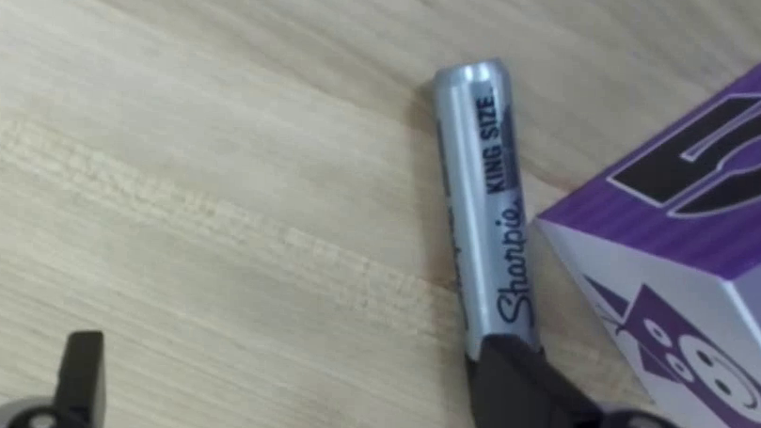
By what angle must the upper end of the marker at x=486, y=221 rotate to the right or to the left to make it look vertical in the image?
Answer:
Turn it to the right by 8 degrees.
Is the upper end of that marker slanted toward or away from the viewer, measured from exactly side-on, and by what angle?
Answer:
Toward the viewer by 10 degrees.
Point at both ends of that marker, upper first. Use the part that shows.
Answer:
x=465, y=63 and x=507, y=376
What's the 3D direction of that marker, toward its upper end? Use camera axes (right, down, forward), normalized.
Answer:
[-0.17, -0.98, -0.14]
